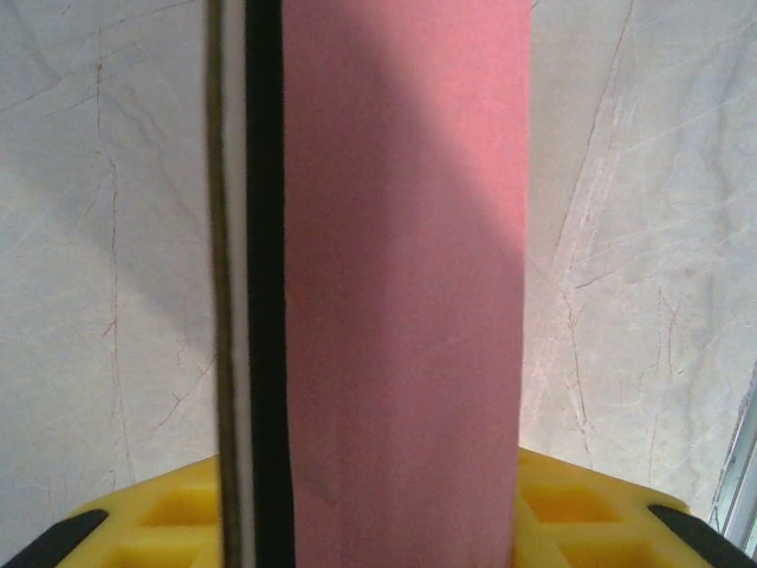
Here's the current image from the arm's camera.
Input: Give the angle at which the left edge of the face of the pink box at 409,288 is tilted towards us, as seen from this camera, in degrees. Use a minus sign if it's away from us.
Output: 6
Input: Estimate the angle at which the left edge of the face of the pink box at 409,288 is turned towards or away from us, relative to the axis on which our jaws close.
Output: Towards by 2°.
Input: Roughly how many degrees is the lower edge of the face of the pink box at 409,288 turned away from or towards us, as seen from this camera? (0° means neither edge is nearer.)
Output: Away by 6°.
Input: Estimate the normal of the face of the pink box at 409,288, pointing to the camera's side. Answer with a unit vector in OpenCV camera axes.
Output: (0.04, 0.10, -0.99)
